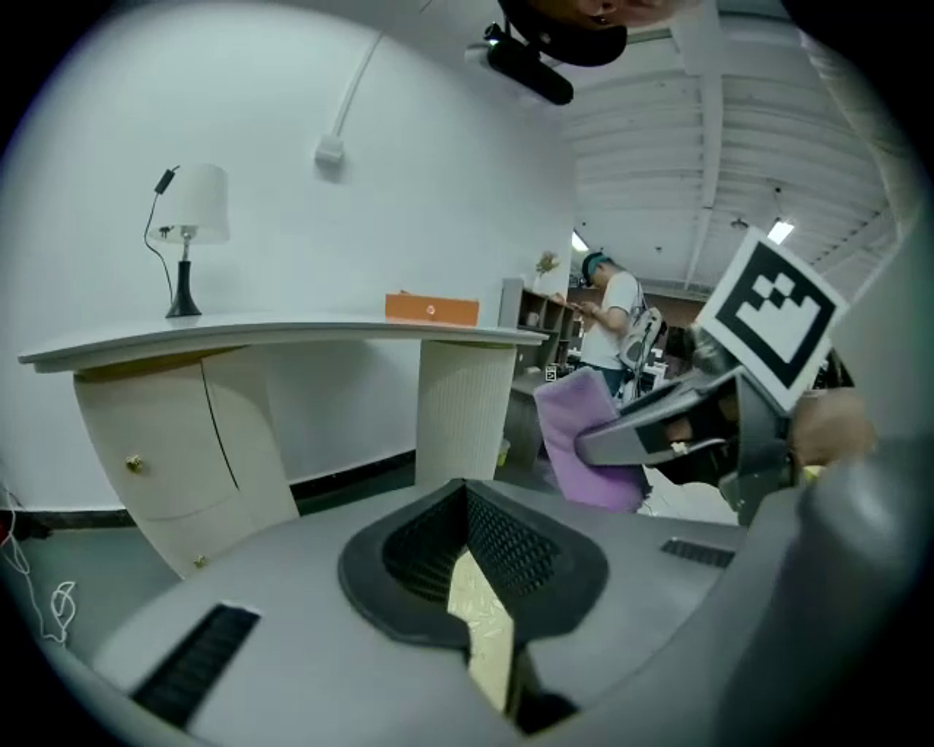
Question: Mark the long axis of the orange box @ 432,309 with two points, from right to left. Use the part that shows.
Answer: 478,314 and 385,305

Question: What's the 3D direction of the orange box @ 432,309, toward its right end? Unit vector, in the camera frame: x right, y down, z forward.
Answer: (0.99, 0.09, 0.11)

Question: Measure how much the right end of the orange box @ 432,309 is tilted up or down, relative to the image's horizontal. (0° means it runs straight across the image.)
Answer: 5 degrees down

